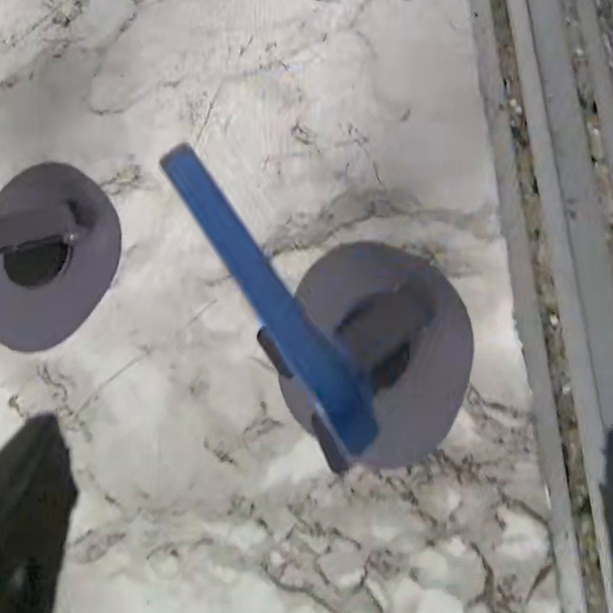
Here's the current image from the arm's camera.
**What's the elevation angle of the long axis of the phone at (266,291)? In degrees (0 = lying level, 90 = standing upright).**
1°

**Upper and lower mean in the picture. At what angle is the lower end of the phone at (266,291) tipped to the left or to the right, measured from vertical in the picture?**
to the right by 35°

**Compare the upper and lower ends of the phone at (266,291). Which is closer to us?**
the lower end

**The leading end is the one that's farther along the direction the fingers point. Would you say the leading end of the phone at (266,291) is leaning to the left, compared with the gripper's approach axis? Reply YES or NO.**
YES

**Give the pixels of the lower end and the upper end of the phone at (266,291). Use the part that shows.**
(372,445) and (170,151)

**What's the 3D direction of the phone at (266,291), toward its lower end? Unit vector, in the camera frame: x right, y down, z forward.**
x=0.62, y=0.77, z=-0.15

